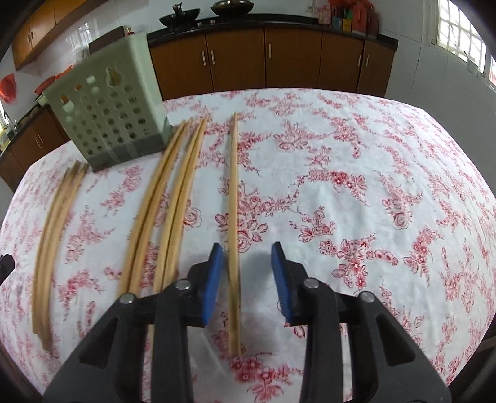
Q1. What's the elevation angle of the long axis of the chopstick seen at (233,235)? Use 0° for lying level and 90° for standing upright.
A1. 1°.

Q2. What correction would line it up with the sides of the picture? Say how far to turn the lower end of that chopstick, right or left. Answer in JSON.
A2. {"turn": "none", "degrees": 0}

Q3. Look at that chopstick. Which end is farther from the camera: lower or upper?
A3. Upper.

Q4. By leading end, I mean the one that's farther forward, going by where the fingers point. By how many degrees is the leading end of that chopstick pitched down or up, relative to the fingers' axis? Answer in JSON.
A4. {"direction": "up", "degrees": 40}

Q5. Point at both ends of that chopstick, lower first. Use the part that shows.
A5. (235,356) and (235,112)

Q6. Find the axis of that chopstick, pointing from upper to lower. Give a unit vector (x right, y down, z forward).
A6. x=0.04, y=0.82, z=-0.58

